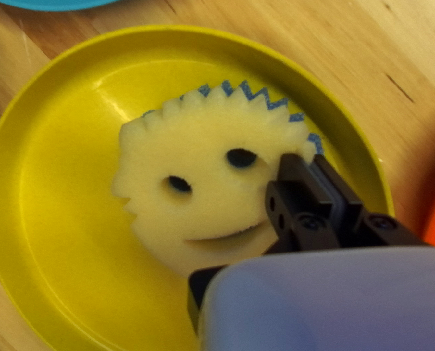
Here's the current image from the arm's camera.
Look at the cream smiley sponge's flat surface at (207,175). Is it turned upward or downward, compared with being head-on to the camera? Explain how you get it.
Normal (right, down, forward): x=-0.09, y=0.42, z=-0.90
Result: Down
